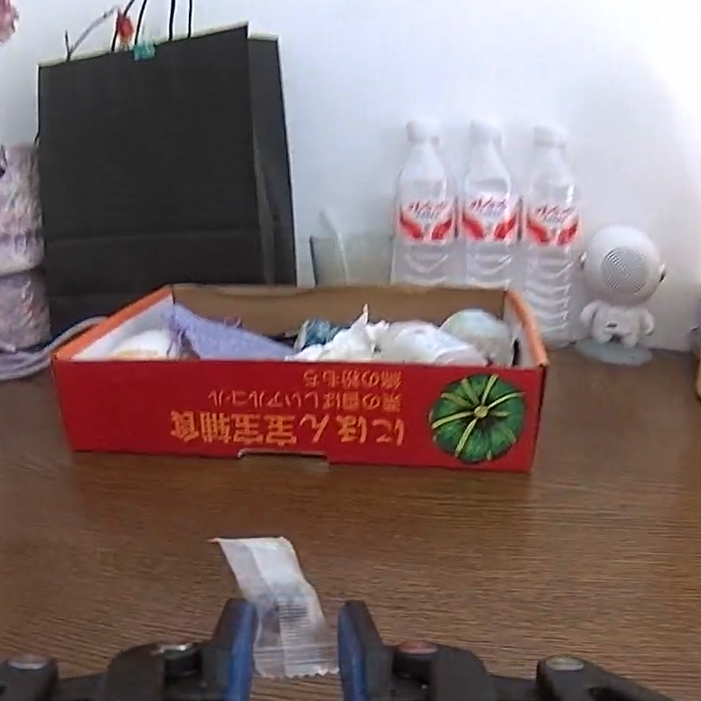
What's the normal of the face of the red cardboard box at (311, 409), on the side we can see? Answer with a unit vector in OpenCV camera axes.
(-0.13, 0.33, -0.94)

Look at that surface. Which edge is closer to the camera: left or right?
Right

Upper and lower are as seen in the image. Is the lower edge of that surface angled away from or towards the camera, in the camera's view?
Away

